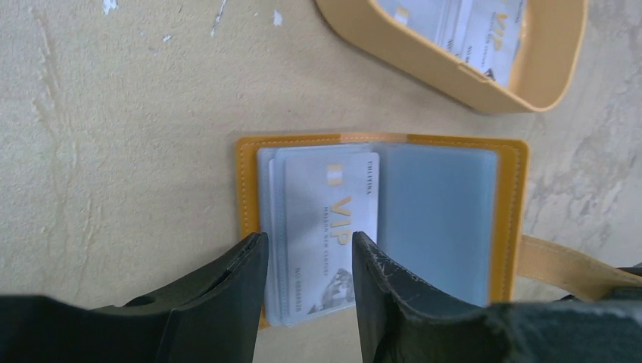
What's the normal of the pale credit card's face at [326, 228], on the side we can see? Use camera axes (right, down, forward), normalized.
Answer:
x=0.40, y=0.20, z=-0.89
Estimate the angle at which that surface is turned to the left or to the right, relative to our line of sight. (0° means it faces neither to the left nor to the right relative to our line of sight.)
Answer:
26° right
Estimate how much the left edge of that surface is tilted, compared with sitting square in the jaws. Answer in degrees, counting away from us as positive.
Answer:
-24
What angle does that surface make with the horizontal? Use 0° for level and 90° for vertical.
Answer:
6°
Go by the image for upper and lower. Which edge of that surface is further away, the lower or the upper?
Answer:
lower
